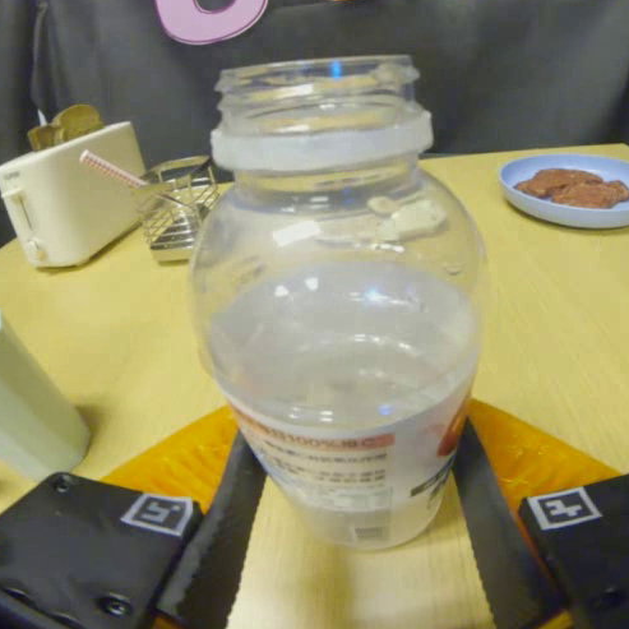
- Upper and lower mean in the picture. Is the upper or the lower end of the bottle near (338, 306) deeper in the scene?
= lower
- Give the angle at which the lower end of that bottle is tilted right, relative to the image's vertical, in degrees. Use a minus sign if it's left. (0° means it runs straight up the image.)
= 7
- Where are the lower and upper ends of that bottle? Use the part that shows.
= (375, 548) and (311, 60)
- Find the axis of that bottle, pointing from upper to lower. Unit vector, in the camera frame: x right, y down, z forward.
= [0.12, 0.94, 0.33]
